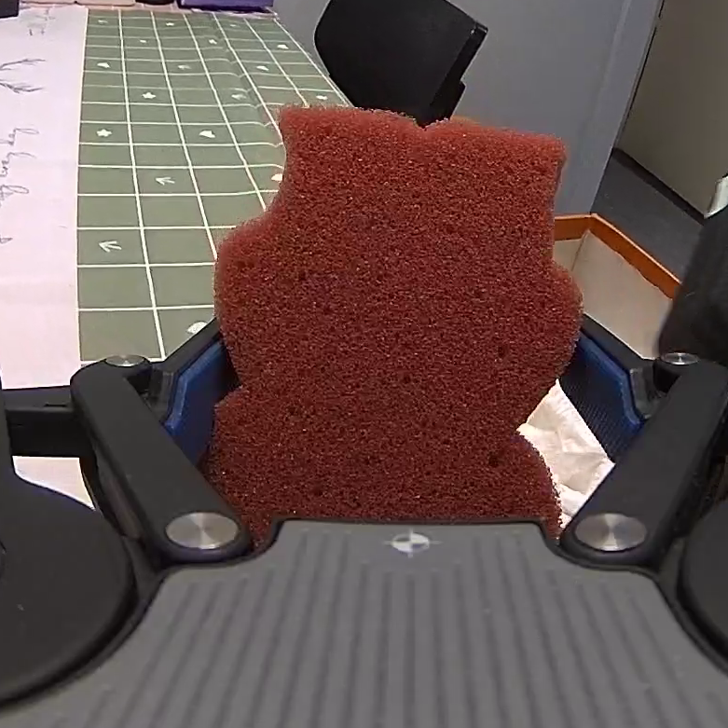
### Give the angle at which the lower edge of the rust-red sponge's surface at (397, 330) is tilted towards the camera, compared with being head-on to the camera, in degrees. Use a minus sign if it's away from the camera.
-11

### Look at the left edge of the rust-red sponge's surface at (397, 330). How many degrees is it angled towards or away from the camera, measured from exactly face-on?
towards the camera by 4 deg

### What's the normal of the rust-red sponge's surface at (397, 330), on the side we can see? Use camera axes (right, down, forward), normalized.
x=0.01, y=0.24, z=-0.97

